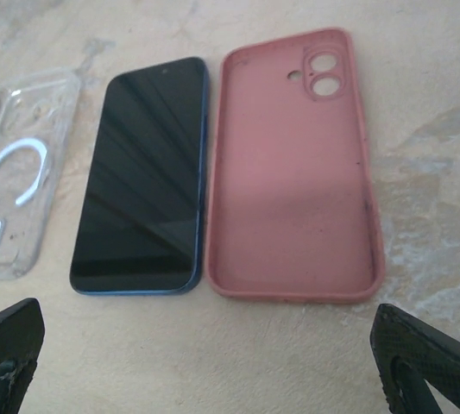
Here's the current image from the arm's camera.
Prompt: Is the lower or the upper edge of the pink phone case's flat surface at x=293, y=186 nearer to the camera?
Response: lower

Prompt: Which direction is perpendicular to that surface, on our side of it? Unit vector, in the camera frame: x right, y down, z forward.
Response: (-0.23, -0.42, -0.88)

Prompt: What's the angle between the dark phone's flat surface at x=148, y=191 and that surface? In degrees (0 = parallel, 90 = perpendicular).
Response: 1 degree

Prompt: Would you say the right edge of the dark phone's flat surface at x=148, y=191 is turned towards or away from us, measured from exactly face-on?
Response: towards

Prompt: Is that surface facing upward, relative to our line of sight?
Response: yes

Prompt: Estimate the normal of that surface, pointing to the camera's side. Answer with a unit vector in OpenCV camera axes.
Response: (-0.25, -0.40, -0.88)

